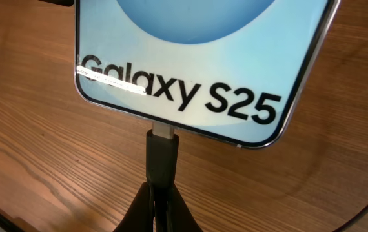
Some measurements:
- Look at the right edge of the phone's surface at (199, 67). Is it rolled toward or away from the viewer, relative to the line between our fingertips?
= toward the viewer
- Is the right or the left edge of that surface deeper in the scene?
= the left edge
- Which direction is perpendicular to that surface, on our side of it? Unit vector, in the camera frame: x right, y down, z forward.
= (-0.24, 0.28, -0.93)
